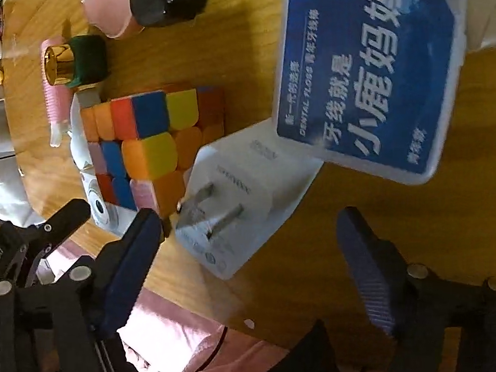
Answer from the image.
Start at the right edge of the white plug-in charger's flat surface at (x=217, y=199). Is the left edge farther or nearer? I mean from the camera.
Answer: farther
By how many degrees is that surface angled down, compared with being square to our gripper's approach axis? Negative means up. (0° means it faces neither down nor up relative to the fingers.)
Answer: 3
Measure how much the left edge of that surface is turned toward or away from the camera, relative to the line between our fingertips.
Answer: 30° away
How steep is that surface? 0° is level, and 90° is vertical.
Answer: 2°
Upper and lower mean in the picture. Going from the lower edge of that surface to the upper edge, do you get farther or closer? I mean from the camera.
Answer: closer
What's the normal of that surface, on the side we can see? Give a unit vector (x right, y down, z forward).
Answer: [-0.50, 0.40, -0.77]
